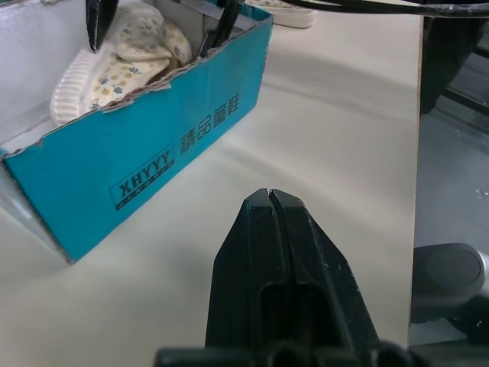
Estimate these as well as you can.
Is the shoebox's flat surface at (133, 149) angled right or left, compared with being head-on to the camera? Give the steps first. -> Normal (right, down, forward): (0.84, 0.48, -0.26)
Result: Right.
